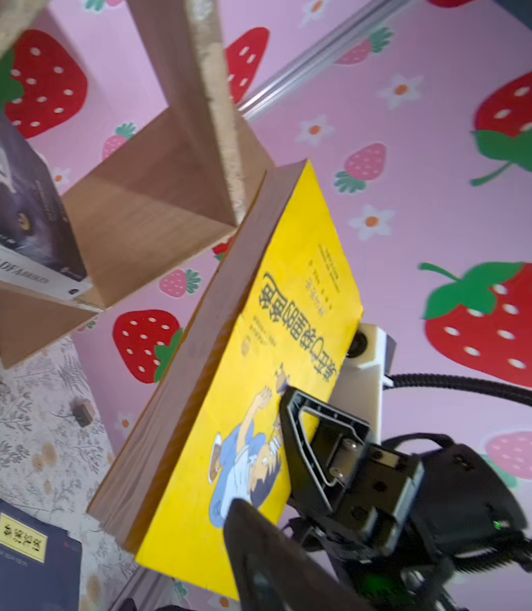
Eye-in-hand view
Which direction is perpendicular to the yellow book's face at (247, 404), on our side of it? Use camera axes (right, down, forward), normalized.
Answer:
(0.91, 0.08, -0.41)
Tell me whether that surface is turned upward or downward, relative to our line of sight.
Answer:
downward
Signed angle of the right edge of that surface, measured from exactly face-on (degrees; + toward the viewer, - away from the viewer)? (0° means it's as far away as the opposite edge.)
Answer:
-65
